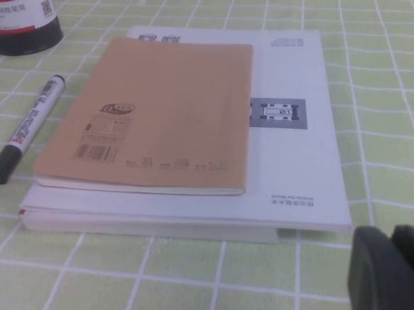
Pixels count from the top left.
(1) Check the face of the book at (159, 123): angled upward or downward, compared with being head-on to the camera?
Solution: Up.
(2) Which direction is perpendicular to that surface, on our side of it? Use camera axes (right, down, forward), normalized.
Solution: [-0.01, -0.77, -0.64]
